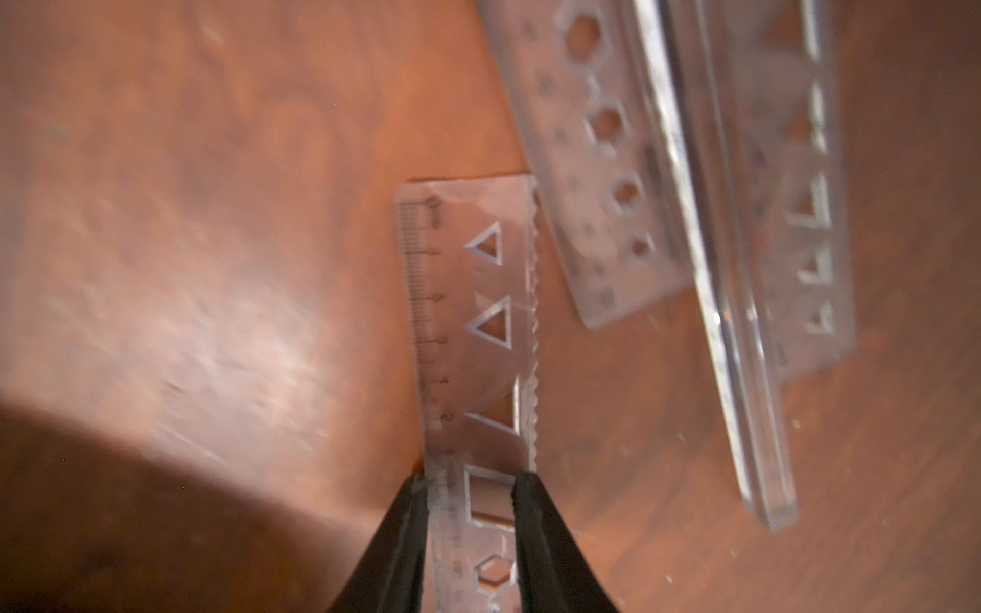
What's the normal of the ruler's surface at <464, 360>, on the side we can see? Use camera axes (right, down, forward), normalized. (0.17, 0.26, -0.95)
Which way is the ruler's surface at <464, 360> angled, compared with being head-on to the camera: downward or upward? down
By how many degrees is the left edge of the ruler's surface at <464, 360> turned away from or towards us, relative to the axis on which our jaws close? 8 degrees towards
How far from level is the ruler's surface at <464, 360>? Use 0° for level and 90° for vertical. 2 degrees
